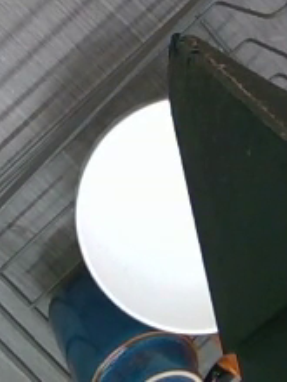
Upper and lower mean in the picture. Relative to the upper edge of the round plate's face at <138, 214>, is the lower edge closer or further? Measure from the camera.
Further.
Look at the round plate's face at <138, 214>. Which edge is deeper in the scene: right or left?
The right edge.
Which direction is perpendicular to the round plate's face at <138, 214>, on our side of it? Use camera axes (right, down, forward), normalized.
(0.31, 0.28, -0.91)
